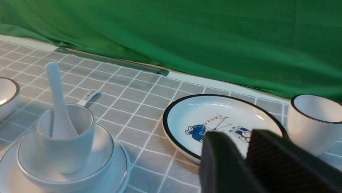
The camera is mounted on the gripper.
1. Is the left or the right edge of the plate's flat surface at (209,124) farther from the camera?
Right.
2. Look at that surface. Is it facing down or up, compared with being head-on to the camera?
Up.
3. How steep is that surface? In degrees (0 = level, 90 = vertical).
2°.
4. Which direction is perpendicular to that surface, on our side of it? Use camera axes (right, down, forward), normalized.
[0.10, -0.82, -0.57]
